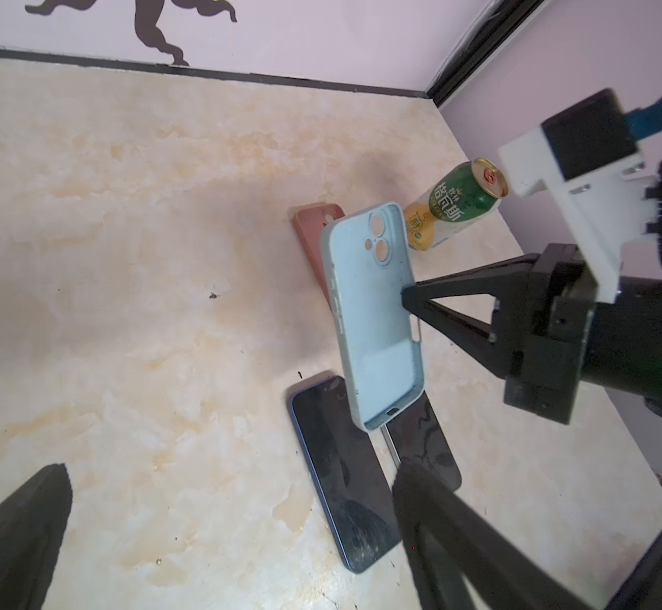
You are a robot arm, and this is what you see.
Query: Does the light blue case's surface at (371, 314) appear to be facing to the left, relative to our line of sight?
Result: no
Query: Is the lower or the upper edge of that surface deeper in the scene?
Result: the lower edge
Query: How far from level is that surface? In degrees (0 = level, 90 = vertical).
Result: 27°
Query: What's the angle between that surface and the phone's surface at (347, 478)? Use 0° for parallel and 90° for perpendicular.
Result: 25°
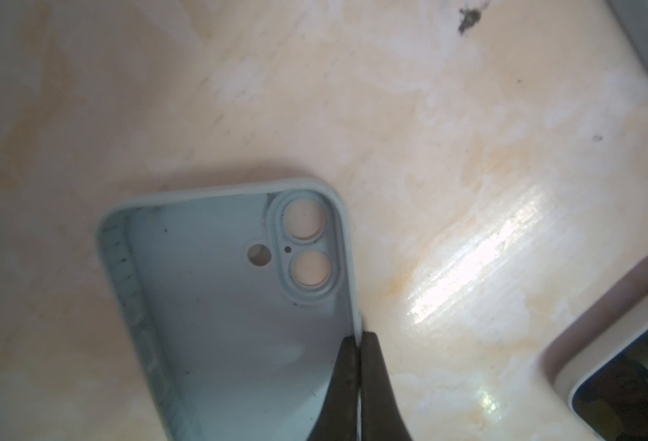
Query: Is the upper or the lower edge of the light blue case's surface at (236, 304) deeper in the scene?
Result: the lower edge
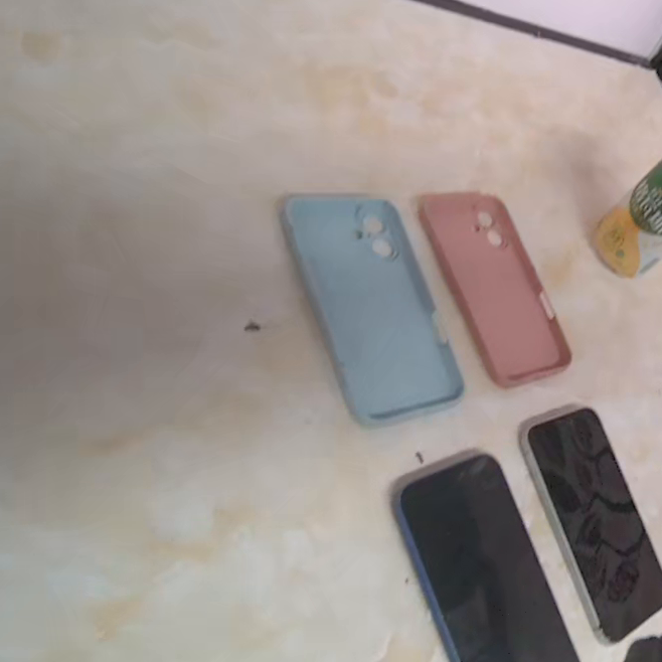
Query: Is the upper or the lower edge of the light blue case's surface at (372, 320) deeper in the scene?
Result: the upper edge
